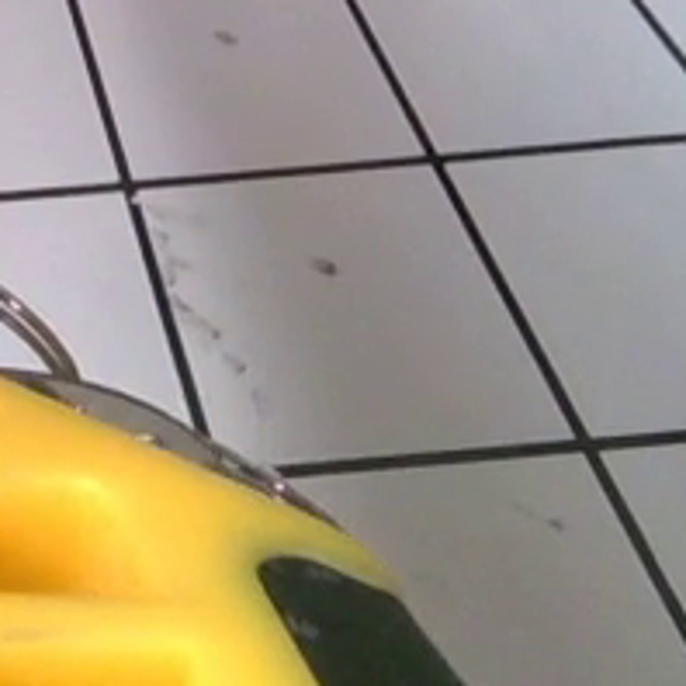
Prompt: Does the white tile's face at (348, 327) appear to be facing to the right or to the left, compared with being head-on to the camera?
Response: Right.

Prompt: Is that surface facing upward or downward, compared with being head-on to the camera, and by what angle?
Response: 36° up.

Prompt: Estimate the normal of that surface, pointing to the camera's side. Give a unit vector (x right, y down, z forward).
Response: [0.21, -0.56, -0.80]

